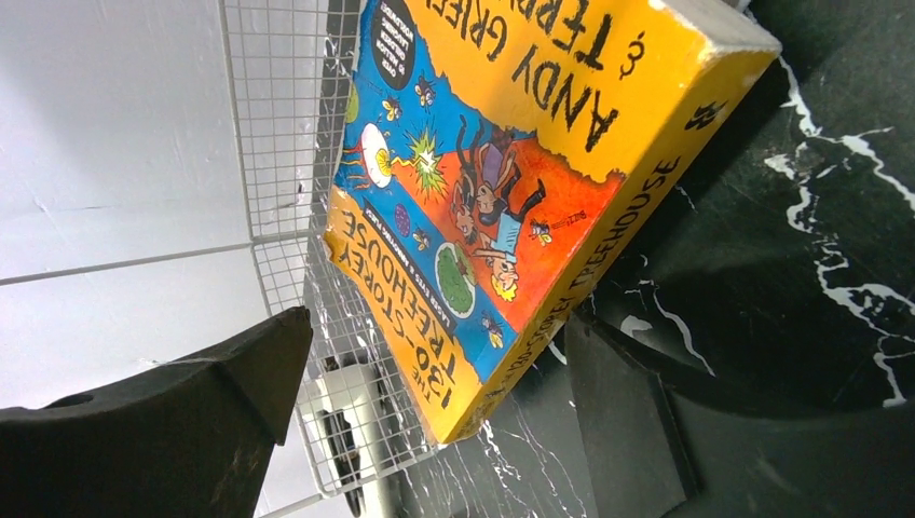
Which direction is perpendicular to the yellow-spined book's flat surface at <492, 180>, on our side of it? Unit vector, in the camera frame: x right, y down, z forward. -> (-0.83, 0.19, -0.53)
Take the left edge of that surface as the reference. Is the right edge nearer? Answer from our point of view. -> Yes
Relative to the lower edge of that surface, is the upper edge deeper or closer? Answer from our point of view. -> Closer
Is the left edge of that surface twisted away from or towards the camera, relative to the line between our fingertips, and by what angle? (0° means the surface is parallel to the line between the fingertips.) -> Away by 57 degrees
